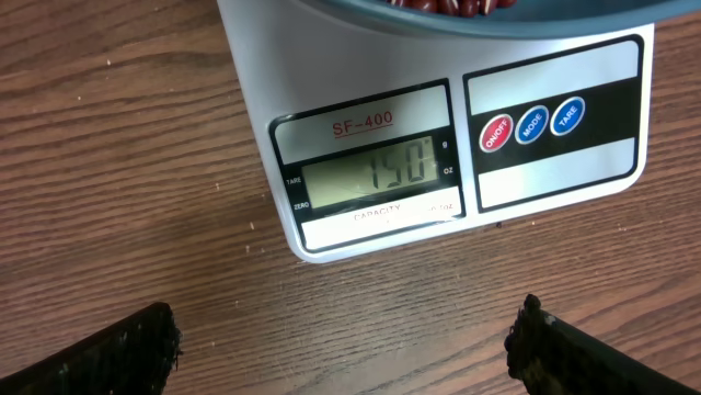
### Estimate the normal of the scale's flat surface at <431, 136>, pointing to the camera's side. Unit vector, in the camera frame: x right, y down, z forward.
[0.06, 0.30, -0.95]

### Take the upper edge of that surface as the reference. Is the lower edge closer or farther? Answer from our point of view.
Farther

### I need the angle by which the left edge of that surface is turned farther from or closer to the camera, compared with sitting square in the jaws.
4° closer to the camera

